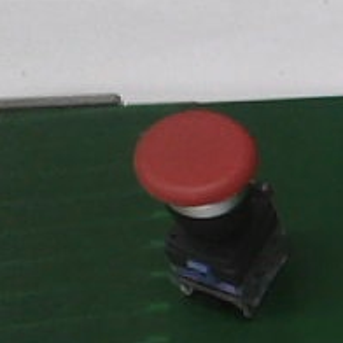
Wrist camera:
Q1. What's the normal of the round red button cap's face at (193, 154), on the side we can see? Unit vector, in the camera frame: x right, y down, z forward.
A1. [-0.21, -0.58, -0.79]

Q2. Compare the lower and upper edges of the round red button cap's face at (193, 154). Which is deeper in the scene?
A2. Upper.

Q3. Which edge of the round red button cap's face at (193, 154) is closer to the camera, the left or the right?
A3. Right.

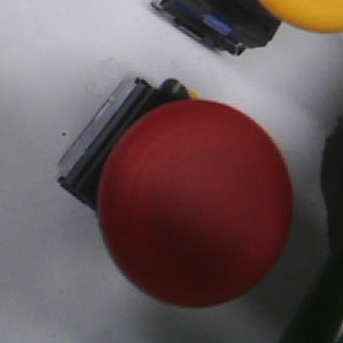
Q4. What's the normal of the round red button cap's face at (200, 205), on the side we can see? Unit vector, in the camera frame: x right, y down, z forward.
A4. [0.24, 0.12, -0.96]

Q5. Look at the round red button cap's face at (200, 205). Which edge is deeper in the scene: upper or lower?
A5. Lower.

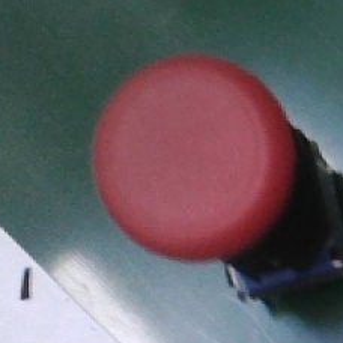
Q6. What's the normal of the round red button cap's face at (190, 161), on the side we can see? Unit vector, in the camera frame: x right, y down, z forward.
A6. [-0.38, -0.23, -0.89]

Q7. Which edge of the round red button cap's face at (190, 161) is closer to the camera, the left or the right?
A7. Right.

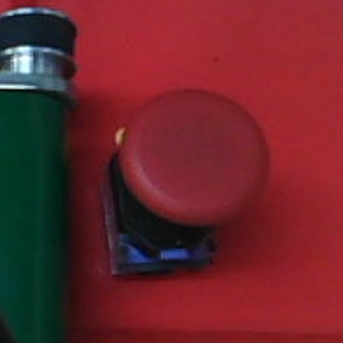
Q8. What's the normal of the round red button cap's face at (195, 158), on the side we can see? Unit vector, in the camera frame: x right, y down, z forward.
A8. [0.22, -0.29, -0.93]

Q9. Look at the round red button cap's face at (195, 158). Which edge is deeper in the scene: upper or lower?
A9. Upper.

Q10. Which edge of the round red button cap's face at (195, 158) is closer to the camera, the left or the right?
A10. Left.

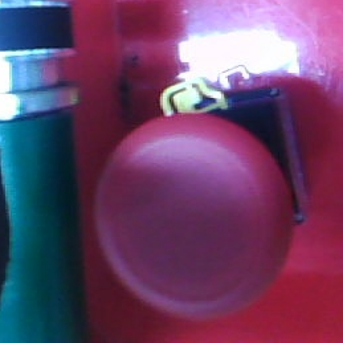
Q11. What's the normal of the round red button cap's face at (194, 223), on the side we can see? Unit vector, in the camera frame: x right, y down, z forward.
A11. [-0.26, 0.21, -0.94]

